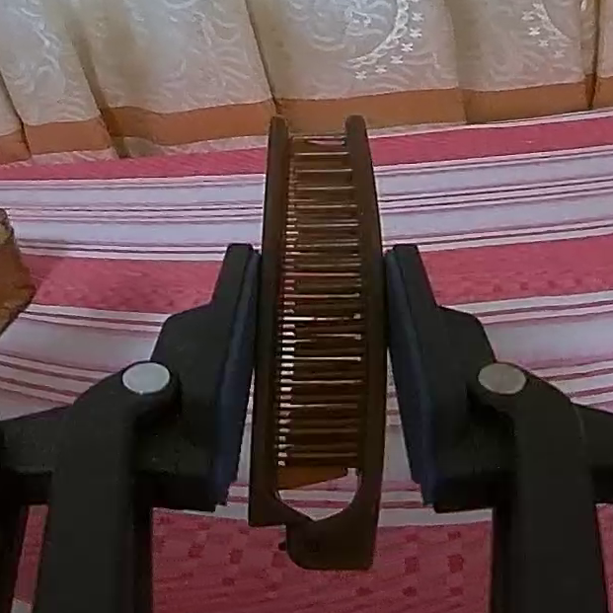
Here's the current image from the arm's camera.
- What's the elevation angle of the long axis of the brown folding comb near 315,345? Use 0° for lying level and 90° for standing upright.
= 26°
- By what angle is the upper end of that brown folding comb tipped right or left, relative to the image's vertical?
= 2° right
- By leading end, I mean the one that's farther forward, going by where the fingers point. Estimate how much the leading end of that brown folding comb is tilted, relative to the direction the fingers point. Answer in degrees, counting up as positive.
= 30
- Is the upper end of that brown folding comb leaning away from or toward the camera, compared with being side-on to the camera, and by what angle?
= 26° away from the camera
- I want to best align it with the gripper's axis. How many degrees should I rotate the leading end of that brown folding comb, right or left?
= turn it 2° left
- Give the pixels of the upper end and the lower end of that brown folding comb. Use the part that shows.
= 321,117 and 308,569
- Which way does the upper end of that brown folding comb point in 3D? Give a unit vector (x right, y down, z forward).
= x=0.03, y=-0.90, z=0.44
